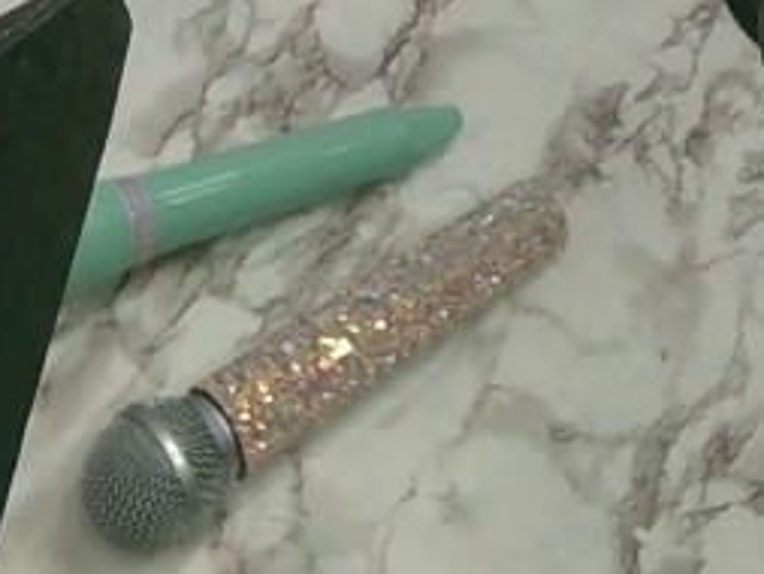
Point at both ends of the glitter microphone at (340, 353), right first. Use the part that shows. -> (559, 206) and (91, 519)
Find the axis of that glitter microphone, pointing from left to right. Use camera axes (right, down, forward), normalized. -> [0.73, -0.44, 0.52]
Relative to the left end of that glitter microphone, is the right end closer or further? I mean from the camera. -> further
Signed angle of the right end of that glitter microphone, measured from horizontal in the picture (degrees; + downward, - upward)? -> -34
